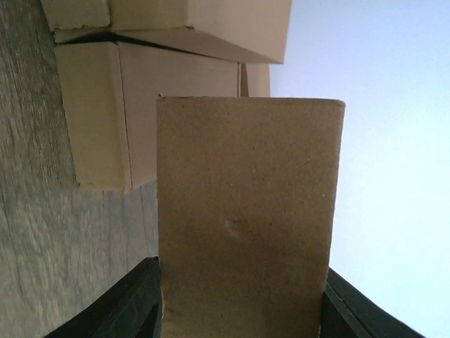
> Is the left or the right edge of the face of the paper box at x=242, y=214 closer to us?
Right
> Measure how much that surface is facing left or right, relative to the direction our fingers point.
12° left
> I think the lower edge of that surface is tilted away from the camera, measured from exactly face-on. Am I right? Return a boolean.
True
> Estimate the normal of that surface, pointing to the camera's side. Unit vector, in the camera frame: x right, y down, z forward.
(-0.22, 0.16, -0.96)
